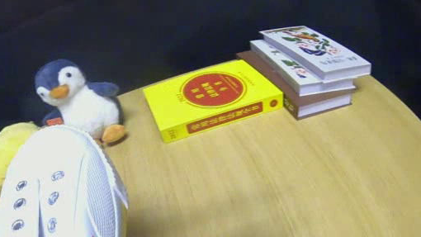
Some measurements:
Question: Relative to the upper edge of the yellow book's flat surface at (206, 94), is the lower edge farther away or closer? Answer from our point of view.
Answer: Closer.

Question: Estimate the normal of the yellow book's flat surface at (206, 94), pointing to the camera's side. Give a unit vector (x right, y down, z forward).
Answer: x=-0.13, y=-0.76, z=-0.64

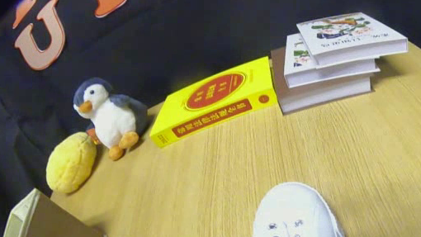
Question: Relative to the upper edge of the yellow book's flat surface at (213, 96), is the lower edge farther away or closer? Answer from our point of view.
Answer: Closer.

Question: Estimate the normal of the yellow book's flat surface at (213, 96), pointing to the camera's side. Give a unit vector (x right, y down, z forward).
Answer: x=-0.47, y=-0.75, z=-0.47

